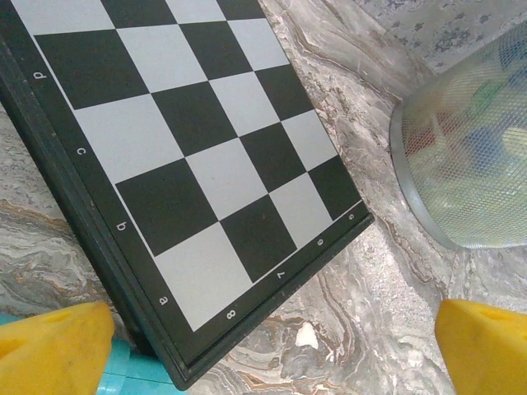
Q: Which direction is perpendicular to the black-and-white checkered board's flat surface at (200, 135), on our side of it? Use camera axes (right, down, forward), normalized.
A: x=0.54, y=-0.27, z=-0.80
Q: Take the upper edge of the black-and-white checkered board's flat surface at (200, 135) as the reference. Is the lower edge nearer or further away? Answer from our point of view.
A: Nearer.
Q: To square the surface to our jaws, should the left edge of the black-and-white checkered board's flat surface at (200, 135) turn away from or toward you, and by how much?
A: Turn it 35 degrees away from me.
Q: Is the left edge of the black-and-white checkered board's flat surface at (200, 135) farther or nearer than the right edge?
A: Nearer.
